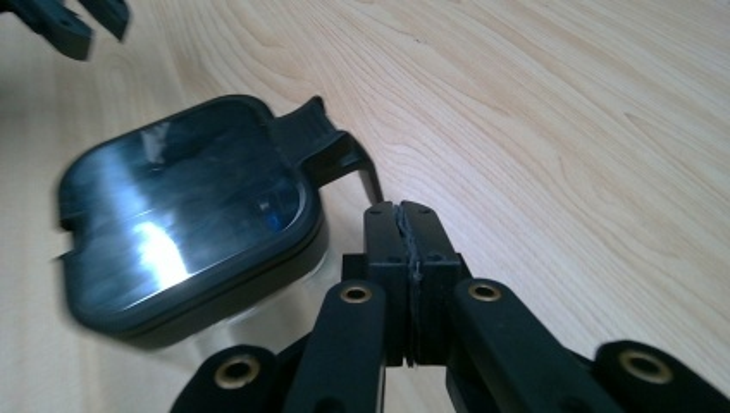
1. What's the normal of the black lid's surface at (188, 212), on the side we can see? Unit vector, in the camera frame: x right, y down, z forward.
(-0.02, -0.55, -0.83)
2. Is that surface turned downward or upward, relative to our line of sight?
Upward
